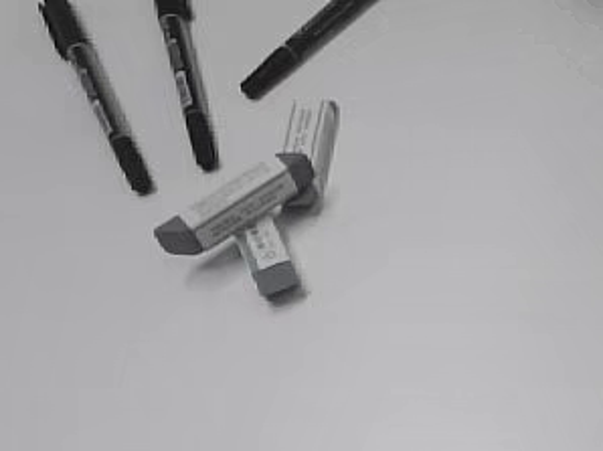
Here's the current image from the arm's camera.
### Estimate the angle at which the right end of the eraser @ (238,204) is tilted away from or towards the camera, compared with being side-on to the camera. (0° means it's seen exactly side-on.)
8° away from the camera

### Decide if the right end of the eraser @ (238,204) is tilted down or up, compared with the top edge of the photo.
up

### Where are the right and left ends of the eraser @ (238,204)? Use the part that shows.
(310,161) and (163,248)

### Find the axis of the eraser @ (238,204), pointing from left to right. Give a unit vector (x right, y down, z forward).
[0.82, -0.55, 0.17]

